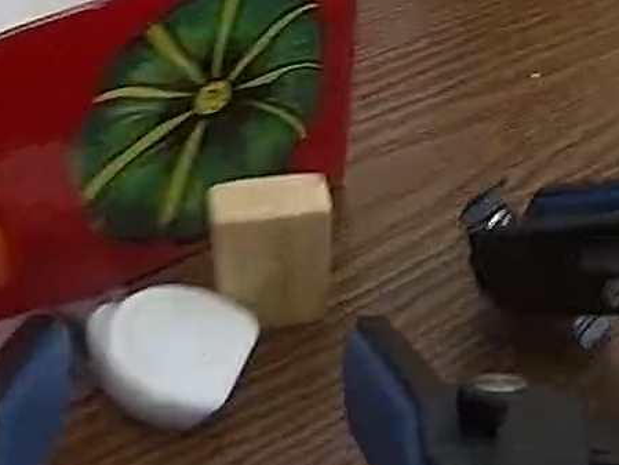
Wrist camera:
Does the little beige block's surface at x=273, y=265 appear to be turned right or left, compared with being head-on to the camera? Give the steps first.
Normal (right, down, forward): x=0.20, y=0.66, z=-0.73
Result: Right.
